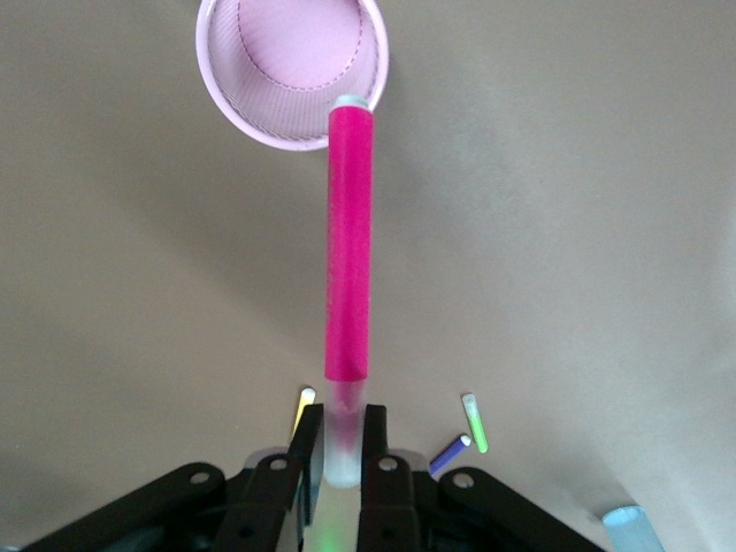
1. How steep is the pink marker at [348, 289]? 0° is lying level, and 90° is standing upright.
29°
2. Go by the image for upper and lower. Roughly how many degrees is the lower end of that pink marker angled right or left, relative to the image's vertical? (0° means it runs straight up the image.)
left by 1°
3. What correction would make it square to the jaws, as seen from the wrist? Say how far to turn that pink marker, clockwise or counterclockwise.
turn it counterclockwise by 3°
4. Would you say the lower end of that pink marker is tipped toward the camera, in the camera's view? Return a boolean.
false
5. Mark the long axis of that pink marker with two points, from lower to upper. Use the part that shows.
[344, 487] and [352, 95]
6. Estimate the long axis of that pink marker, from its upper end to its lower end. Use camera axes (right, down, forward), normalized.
x=-0.03, y=0.99, z=0.17
